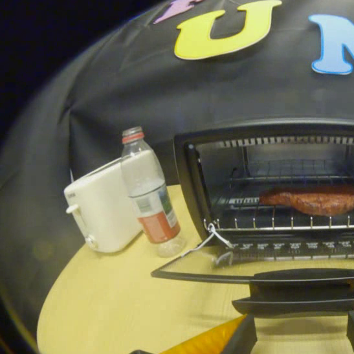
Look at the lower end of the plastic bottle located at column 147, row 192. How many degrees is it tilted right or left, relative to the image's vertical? 18° right
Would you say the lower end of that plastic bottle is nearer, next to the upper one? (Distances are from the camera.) no
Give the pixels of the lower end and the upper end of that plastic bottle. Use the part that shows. column 173, row 255 and column 133, row 127
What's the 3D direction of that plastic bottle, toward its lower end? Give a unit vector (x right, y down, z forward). [0.24, 0.95, 0.22]
